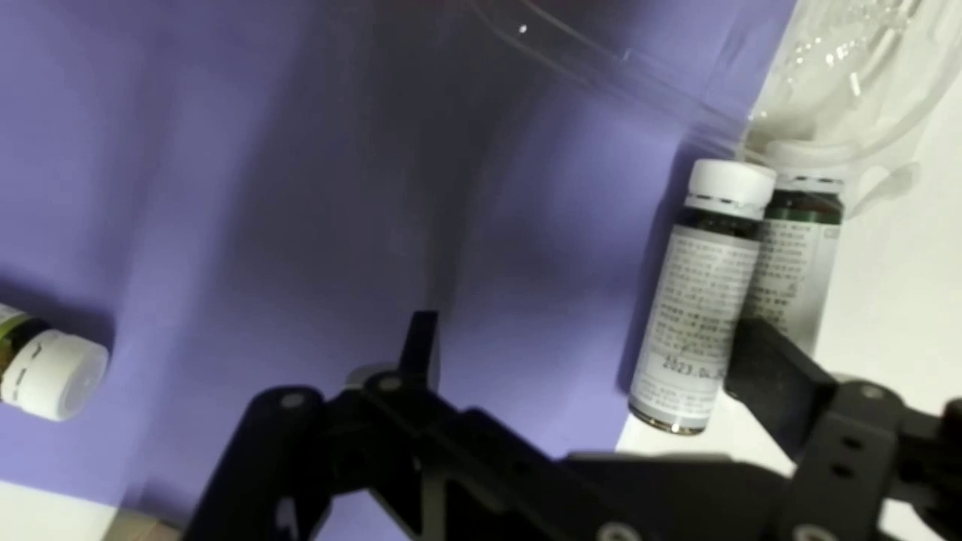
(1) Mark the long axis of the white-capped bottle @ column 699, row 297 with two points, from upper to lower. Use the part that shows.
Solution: column 733, row 160 and column 666, row 431
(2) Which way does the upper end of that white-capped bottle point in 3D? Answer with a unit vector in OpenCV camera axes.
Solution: (0.19, -0.97, -0.12)
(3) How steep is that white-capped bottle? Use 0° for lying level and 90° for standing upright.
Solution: 2 deg
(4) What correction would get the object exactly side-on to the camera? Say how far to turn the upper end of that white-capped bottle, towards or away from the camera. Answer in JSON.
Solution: {"turn": "away", "degrees": 5}
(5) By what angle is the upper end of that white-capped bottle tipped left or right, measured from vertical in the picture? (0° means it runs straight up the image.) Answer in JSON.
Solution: {"direction": "right", "degrees": 14}
